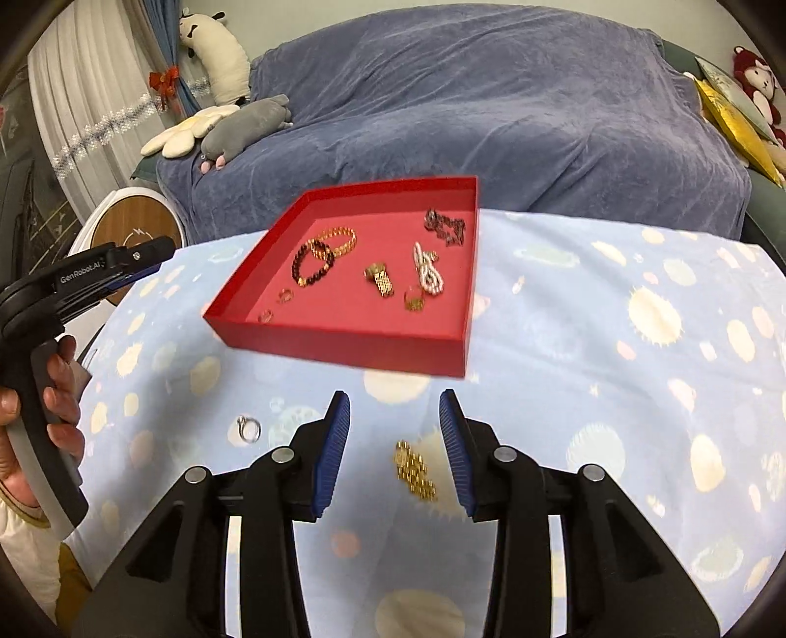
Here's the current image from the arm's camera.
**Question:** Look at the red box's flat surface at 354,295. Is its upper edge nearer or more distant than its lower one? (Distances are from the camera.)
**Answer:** More distant

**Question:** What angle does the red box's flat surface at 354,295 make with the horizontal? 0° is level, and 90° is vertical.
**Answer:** 0 degrees

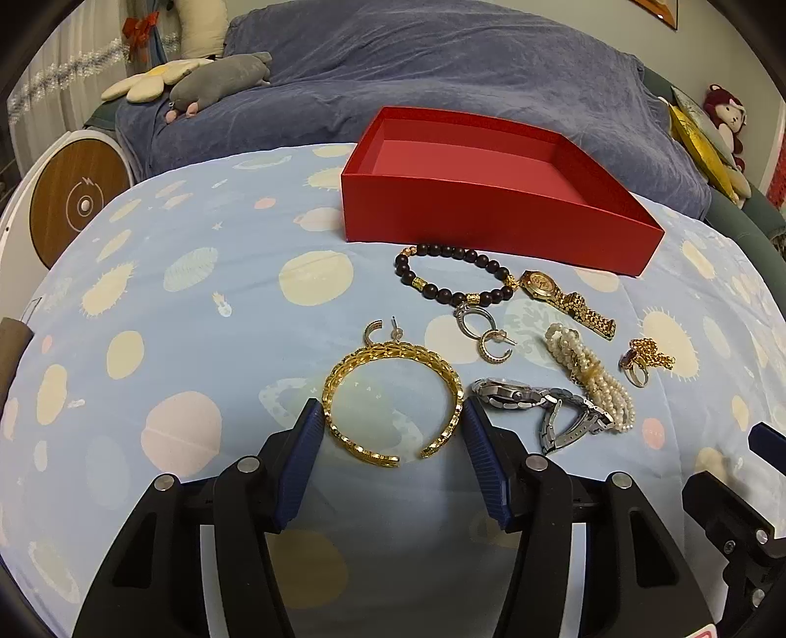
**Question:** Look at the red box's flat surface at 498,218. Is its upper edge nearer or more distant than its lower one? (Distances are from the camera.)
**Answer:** Nearer

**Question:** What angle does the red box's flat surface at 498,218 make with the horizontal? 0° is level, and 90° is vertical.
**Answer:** 90 degrees

